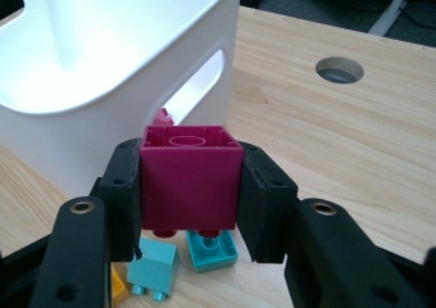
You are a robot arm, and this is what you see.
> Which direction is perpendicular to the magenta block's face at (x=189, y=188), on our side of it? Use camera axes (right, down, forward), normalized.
[0.15, 0.29, -0.95]
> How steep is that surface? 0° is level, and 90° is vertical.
53°.
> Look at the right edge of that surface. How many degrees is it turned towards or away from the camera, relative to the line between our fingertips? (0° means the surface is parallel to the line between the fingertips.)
2° towards.
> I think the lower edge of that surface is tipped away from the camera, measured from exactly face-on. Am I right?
Yes.
